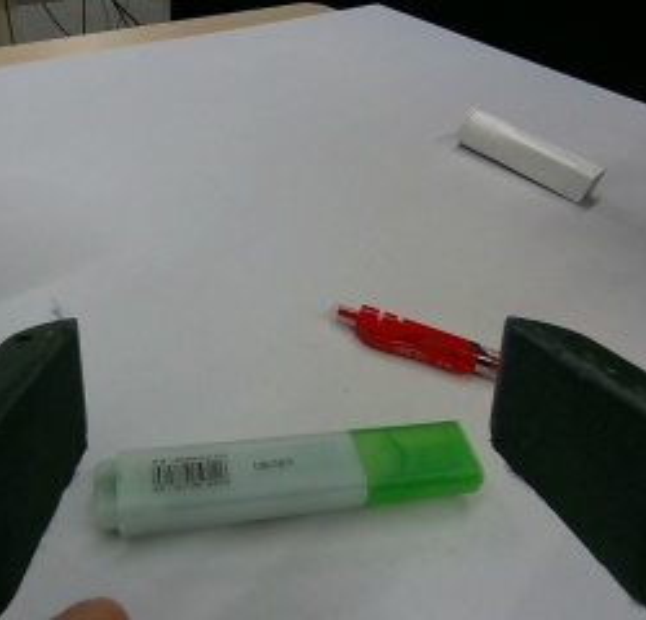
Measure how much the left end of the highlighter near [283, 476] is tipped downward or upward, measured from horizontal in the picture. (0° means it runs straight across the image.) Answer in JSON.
{"direction": "down", "degrees": 7}
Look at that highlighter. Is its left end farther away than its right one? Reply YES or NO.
NO
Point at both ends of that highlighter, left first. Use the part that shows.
[93, 499] and [477, 451]
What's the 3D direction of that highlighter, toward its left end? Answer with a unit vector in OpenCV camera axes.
(-0.95, 0.07, -0.29)
